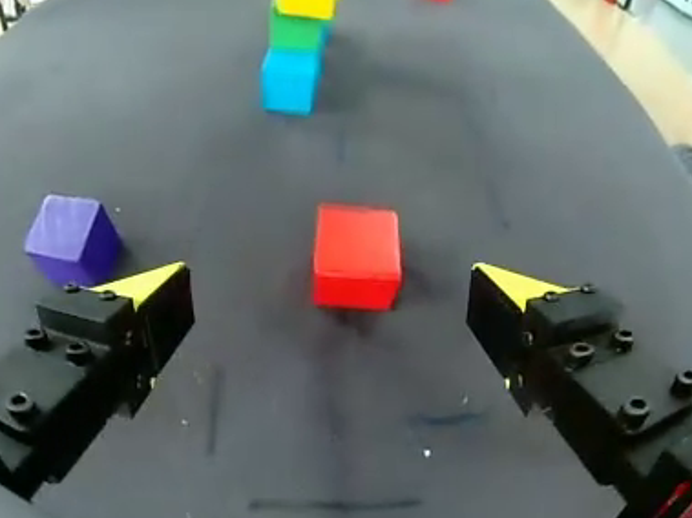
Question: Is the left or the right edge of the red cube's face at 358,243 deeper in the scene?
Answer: right

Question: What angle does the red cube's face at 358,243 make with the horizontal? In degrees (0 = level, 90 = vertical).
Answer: 4 degrees

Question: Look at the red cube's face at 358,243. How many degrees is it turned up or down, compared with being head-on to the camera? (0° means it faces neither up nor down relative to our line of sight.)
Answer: up by 28 degrees

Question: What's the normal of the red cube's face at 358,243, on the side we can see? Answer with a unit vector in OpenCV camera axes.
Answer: (0.12, -0.43, -0.89)

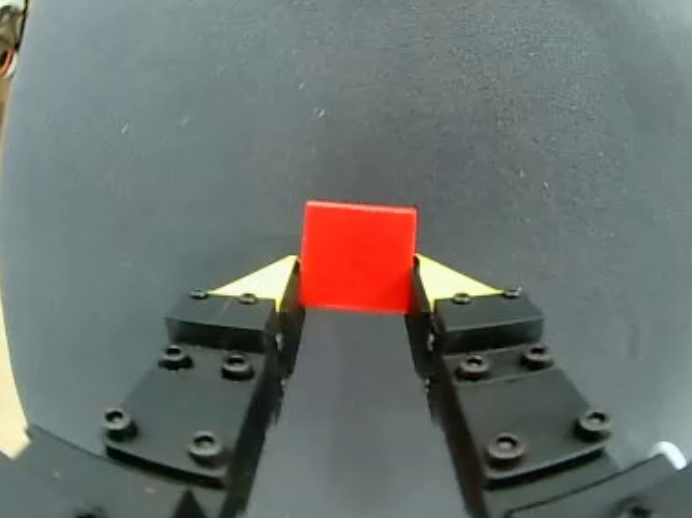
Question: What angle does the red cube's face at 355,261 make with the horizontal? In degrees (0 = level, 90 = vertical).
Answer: 2 degrees

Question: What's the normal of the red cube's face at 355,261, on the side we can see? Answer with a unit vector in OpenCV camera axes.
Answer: (-0.02, 0.11, -0.99)

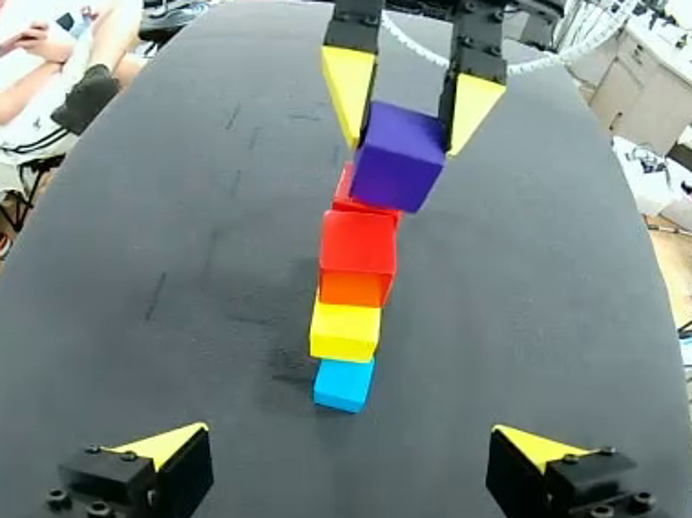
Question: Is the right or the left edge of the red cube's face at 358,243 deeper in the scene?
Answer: right

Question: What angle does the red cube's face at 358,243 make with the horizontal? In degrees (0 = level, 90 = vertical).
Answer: 1 degree

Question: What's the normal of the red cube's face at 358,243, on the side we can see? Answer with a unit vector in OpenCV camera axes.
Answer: (0.10, -0.53, -0.84)

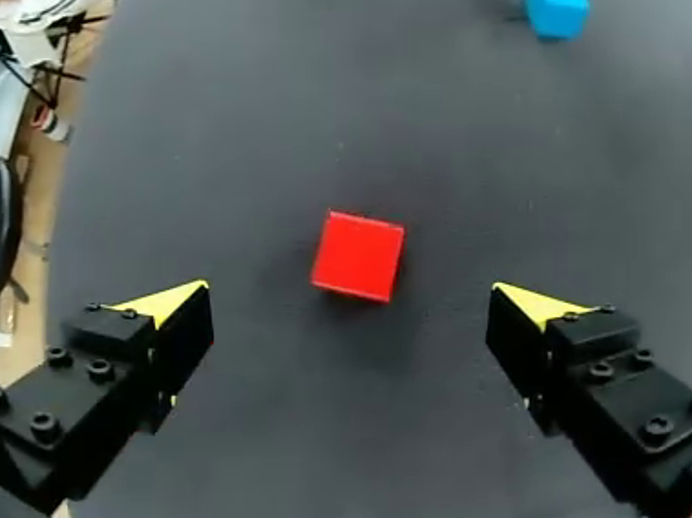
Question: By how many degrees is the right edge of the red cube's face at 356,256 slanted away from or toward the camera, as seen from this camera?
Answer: toward by 3 degrees

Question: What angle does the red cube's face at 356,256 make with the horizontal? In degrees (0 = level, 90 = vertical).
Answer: 5 degrees

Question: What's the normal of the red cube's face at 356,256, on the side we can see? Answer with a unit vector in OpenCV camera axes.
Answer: (-0.08, -0.05, -1.00)

